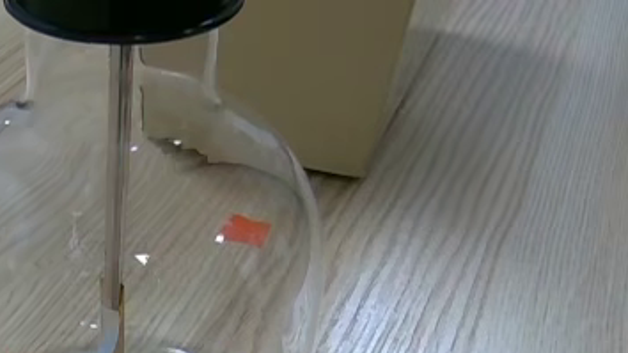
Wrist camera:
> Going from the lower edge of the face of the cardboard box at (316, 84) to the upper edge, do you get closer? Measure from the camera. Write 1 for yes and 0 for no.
1
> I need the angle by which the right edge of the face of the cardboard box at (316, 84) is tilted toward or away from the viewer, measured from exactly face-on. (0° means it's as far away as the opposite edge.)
toward by 14 degrees
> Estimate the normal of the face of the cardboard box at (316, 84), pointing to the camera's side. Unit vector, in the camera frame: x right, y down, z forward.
[-0.23, 0.41, -0.88]
